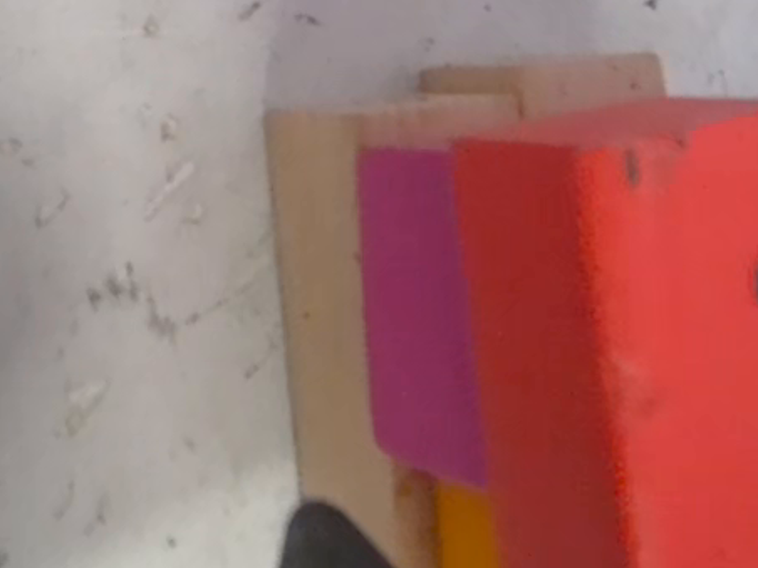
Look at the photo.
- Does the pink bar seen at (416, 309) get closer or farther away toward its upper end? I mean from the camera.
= closer
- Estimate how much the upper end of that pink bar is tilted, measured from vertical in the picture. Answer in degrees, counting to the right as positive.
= -6
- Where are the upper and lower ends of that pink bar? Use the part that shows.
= (398, 146) and (435, 484)
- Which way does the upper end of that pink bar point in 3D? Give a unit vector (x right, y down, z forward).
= [-0.06, -0.99, -0.15]
